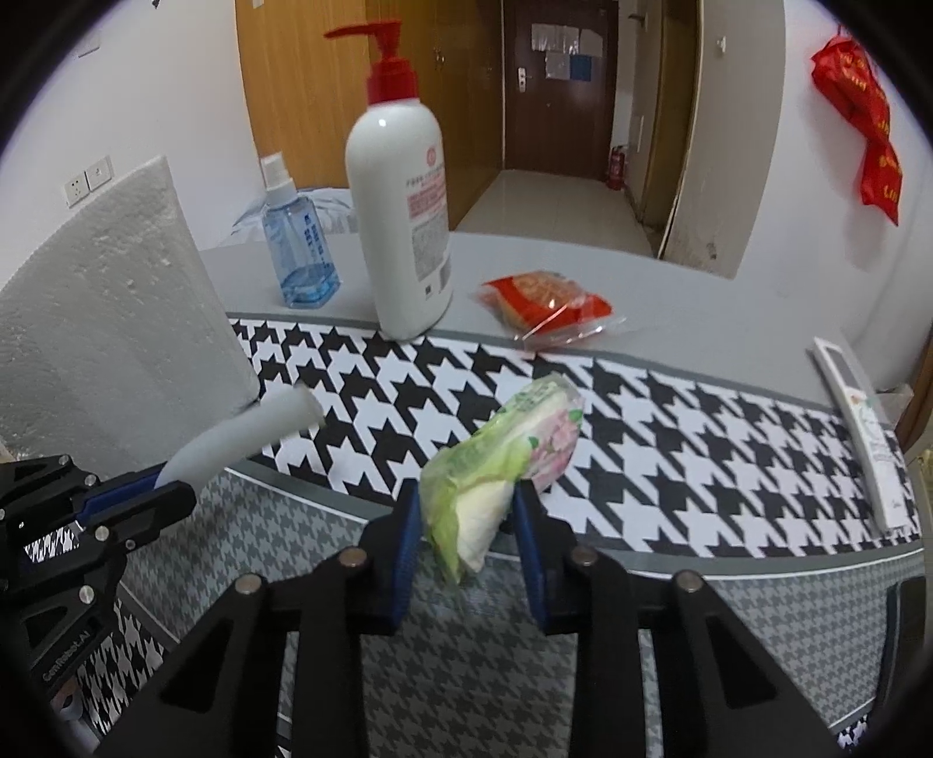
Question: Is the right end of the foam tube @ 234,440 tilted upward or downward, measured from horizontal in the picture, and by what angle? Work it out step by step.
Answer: Ends: right 316,395; left 155,488
Result: up by 30 degrees

